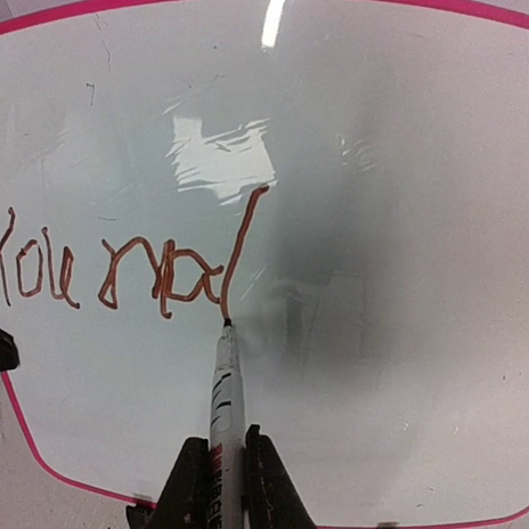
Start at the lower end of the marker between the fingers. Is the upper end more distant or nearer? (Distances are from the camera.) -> More distant.
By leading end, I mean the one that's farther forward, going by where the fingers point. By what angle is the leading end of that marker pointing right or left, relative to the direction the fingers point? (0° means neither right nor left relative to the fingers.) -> 0 degrees.
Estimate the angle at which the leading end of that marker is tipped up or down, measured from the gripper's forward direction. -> Down by 16 degrees.
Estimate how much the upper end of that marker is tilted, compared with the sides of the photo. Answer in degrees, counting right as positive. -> 0
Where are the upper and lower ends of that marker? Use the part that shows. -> (227, 318) and (229, 528)
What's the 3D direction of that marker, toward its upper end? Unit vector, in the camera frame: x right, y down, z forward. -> (-0.09, -0.21, 0.97)
